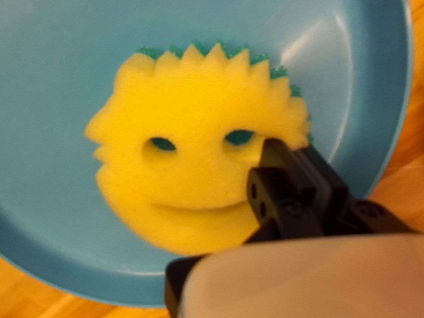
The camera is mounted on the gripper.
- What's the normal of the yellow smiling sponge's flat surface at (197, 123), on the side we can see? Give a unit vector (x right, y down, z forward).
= x=0.05, y=0.45, z=-0.89
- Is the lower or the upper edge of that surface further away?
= The lower edge
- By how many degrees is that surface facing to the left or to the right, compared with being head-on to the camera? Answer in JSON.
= {"direction": "right", "degrees": 1}
